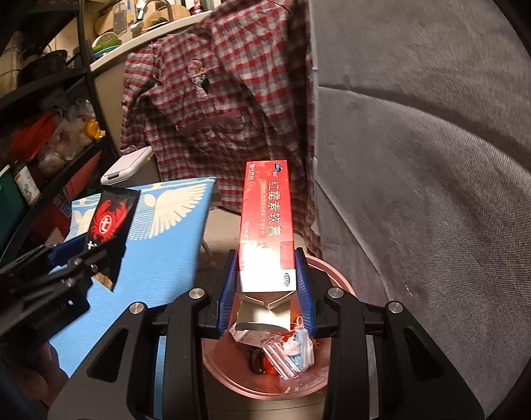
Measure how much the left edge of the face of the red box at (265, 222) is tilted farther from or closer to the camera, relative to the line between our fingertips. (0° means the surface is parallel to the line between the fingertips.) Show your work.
Normal (right, down, forward): x=-0.10, y=-0.57, z=-0.82
Line between the fingertips: x=1.00, y=0.00, z=0.00
Result: Farther from the camera by 6 deg.
